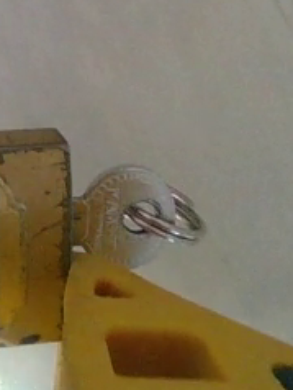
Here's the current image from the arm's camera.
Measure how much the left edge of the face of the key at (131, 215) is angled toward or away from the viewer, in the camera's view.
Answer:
11° toward the viewer
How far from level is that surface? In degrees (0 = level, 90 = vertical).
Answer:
17°
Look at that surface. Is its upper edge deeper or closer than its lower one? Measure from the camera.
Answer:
Closer
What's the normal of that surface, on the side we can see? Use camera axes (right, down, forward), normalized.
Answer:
x=0.21, y=0.17, z=-0.96
